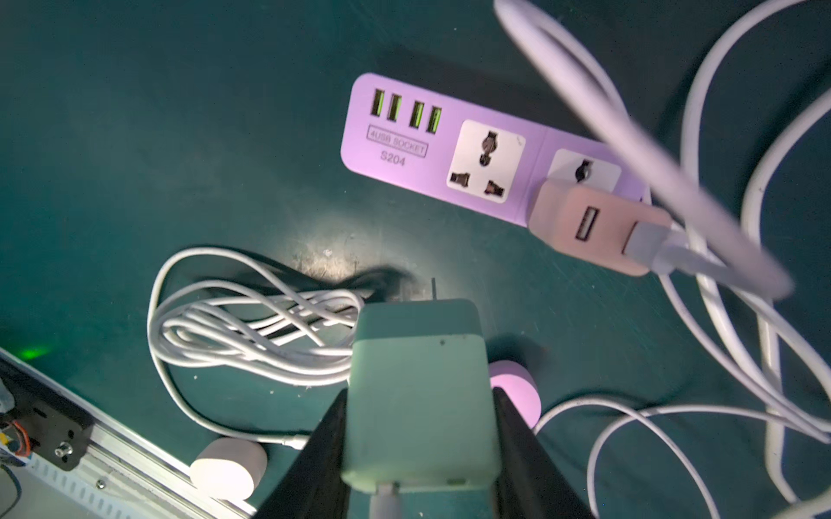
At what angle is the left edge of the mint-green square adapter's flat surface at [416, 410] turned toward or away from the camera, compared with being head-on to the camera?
0 degrees
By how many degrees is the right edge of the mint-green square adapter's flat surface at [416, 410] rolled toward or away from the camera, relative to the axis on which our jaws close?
0 degrees
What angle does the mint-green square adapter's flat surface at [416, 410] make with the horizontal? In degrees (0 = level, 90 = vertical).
43 degrees
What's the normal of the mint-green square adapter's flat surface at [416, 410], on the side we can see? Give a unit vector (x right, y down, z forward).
x=0.00, y=-0.43, z=-0.90
